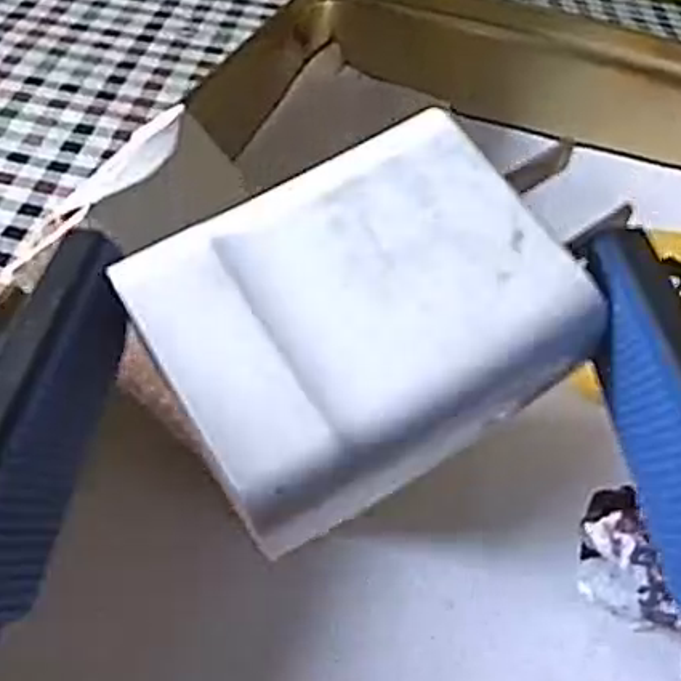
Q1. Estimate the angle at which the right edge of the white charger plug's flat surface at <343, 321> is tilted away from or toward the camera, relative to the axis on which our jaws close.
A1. 0 degrees.

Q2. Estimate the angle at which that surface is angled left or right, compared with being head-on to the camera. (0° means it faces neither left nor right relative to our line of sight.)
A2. 1 degree right.

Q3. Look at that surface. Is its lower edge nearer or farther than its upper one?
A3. Nearer.

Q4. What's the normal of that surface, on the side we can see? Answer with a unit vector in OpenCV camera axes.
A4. [0.01, -0.40, -0.92]

